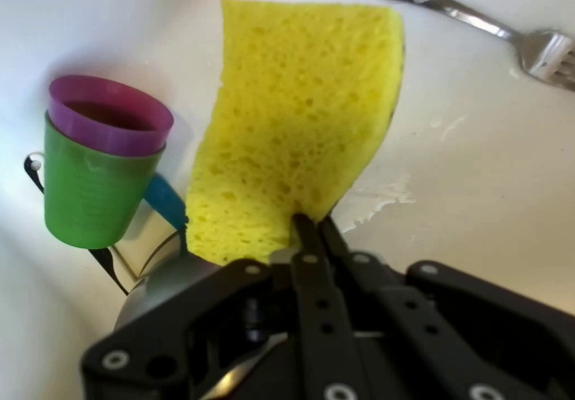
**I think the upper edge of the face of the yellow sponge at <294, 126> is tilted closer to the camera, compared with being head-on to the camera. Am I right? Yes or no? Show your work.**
Normal (right, down, forward): [-0.22, 0.31, -0.92]
Result: yes

